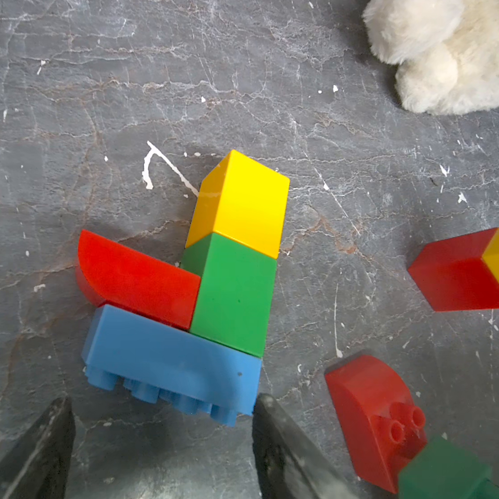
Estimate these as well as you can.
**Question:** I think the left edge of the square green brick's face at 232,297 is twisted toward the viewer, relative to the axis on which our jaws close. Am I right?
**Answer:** Yep

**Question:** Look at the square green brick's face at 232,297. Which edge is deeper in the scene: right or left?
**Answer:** Right

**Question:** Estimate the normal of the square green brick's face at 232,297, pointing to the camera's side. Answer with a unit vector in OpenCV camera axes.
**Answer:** x=0.55, y=-0.23, z=-0.80

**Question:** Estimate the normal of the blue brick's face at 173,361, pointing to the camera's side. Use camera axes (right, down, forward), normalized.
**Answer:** x=0.55, y=-0.19, z=-0.82

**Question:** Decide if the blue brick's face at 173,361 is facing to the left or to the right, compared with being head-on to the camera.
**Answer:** Right

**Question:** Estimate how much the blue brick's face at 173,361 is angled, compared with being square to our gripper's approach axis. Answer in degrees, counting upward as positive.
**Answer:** 39

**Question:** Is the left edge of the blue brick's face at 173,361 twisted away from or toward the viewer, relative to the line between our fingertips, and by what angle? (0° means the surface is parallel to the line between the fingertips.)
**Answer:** 18° toward

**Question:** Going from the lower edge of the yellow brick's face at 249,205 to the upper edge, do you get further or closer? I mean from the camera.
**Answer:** Further

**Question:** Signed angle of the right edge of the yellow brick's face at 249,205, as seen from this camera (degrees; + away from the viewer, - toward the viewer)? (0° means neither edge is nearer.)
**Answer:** 34

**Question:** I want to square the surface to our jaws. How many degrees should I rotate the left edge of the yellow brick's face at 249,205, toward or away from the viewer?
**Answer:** Turn it 17° away from the viewer

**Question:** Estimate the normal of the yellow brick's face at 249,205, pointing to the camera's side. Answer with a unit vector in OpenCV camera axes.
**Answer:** x=0.54, y=-0.21, z=-0.81

